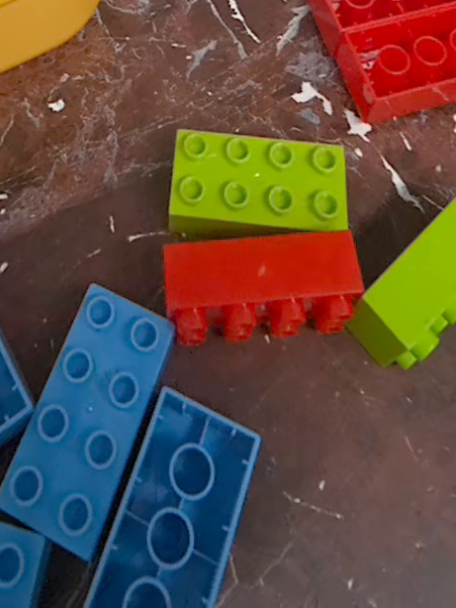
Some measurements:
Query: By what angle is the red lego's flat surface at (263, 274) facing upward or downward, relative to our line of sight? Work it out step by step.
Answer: Normal (right, down, forward): x=0.08, y=-0.22, z=-0.97
Result: 15° up
